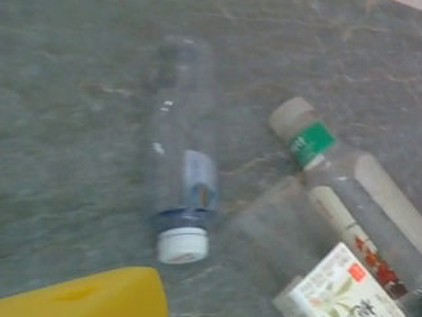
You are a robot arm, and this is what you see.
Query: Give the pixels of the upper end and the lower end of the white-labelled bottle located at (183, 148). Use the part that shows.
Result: (179, 37) and (187, 262)
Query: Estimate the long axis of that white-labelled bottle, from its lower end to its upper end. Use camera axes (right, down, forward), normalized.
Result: [-0.07, -0.94, 0.34]
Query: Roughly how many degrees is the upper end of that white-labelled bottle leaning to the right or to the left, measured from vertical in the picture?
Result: To the left by 2°
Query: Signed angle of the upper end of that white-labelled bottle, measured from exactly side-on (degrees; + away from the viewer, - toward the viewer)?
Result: 22
